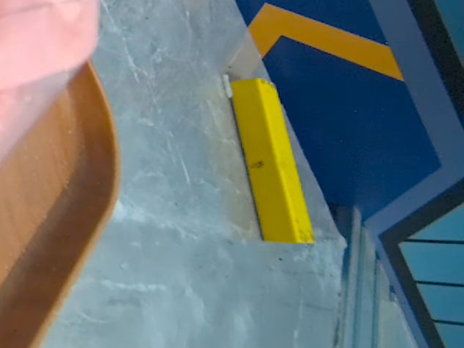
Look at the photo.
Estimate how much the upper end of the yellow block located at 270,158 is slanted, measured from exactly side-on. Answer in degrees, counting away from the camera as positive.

7

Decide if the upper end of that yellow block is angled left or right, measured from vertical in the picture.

left

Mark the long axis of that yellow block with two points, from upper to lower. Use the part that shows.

252,79 and 289,243

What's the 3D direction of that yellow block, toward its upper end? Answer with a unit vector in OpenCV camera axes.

[-0.10, -0.99, 0.10]

